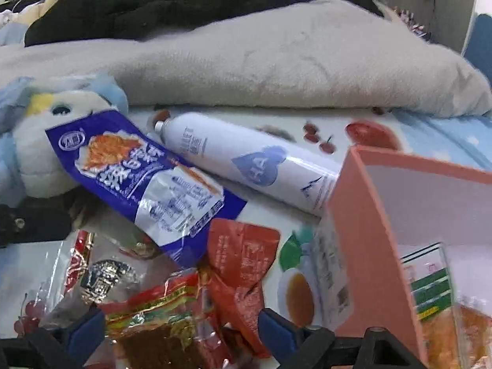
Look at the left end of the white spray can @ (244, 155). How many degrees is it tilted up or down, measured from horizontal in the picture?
21 deg up
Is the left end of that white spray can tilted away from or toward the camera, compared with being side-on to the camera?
away
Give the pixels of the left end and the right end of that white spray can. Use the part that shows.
(154, 124) and (330, 193)
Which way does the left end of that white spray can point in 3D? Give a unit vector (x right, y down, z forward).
x=-0.90, y=-0.38, z=0.22
